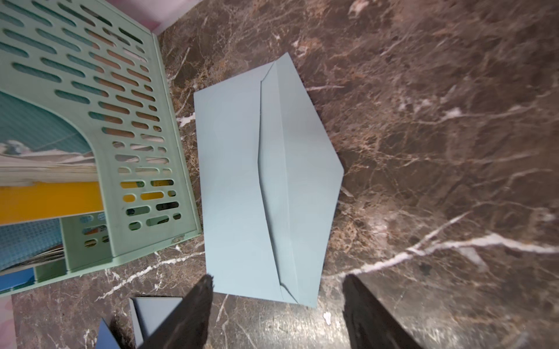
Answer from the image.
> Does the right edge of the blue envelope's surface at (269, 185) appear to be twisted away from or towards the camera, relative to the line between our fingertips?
towards
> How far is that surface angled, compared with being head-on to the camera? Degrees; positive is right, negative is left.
-27
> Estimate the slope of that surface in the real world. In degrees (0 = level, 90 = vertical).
2°
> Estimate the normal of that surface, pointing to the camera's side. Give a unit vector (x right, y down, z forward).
[-0.40, -0.01, -0.92]
